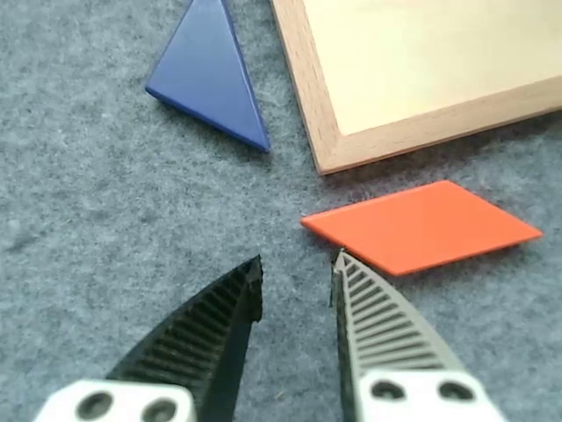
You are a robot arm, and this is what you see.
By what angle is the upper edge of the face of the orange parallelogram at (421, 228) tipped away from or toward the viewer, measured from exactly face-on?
5 degrees away from the viewer
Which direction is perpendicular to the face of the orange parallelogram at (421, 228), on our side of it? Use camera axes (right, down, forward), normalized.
(-0.03, -0.12, -0.99)
